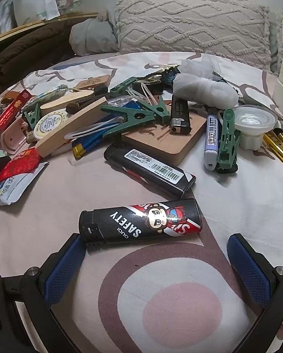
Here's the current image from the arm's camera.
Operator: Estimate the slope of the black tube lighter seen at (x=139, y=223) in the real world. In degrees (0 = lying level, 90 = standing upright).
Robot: 0 degrees
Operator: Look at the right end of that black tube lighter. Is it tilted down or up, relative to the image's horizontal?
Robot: Up
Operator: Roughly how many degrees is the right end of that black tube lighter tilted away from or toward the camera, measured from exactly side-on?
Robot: 4 degrees toward
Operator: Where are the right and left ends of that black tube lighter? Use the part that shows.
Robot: (x=199, y=212) and (x=79, y=231)
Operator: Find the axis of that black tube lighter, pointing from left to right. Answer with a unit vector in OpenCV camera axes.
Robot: x=0.99, y=-0.16, z=0.00
